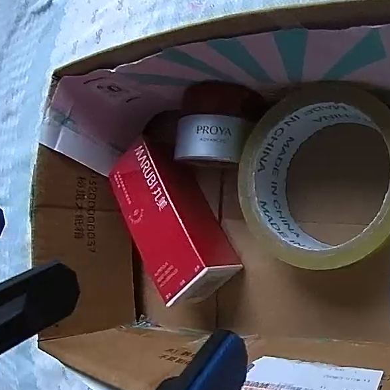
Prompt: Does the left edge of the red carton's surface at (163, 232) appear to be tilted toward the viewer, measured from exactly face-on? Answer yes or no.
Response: No

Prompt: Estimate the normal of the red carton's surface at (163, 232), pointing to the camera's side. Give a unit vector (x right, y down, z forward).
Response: x=-0.60, y=-0.11, z=-0.79

